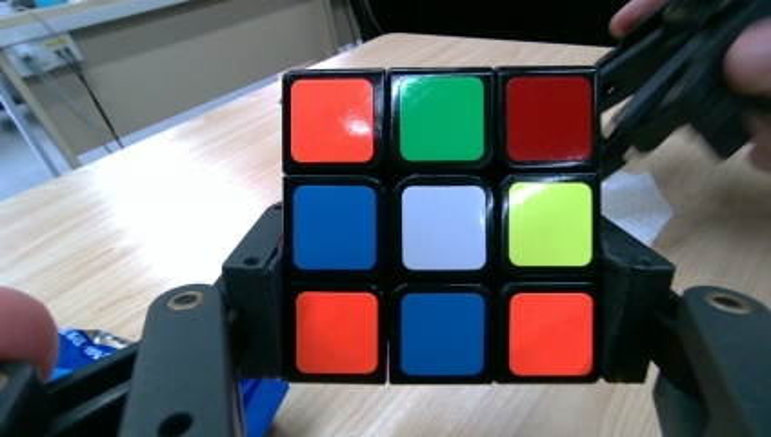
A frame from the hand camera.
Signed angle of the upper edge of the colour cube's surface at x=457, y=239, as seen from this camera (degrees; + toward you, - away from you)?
4
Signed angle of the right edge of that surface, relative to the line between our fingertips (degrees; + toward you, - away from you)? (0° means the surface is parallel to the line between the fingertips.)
3
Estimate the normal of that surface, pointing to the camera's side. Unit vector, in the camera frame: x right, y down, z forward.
x=-0.05, y=0.02, z=-1.00
